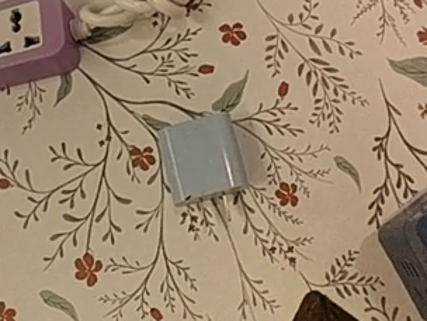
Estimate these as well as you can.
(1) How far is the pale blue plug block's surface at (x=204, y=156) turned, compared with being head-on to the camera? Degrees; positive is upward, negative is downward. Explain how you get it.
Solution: Normal (right, down, forward): (-0.02, -0.19, -0.98)
Result: 11
